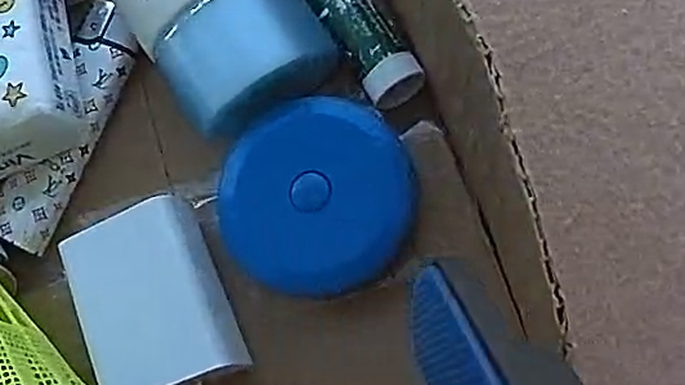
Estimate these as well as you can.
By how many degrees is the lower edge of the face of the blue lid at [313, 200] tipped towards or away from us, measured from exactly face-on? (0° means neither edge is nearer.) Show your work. Normal (right, down, forward): x=-0.22, y=-0.17, z=-0.96
Result: 10° towards us
